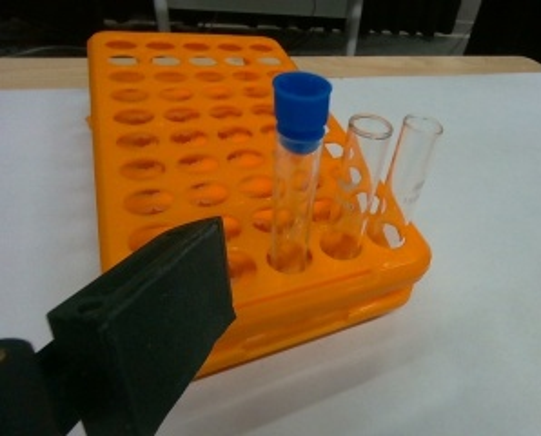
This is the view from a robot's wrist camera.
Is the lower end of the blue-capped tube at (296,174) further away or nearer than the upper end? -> Further away
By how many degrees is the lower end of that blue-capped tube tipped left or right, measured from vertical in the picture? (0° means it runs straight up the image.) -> Left by 5°
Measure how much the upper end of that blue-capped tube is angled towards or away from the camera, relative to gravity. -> Towards by 4°
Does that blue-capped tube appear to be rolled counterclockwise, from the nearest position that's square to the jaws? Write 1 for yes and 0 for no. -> 0
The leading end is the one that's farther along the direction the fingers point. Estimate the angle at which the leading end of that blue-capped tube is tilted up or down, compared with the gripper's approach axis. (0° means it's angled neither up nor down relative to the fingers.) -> Down by 61°
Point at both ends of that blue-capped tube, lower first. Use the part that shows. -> (288,271) and (304,72)
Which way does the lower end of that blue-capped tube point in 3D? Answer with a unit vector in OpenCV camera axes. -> [-0.01, 0.67, 0.74]
